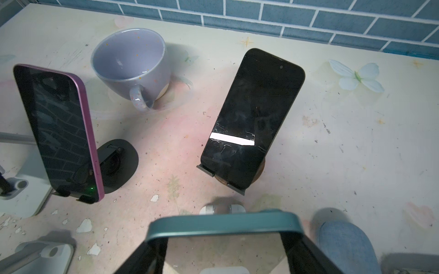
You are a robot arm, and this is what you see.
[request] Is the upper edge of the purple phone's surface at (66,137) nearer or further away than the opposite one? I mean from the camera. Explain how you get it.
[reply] Normal (right, down, forward): (-0.15, 0.34, -0.93)
Result: Nearer
